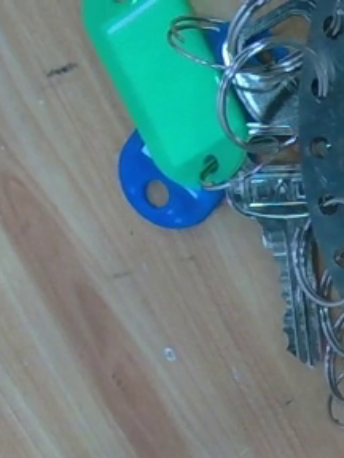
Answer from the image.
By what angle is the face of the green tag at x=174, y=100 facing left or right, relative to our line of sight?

left by 21°

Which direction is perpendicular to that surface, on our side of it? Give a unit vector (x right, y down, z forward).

[-0.37, 0.06, -0.93]

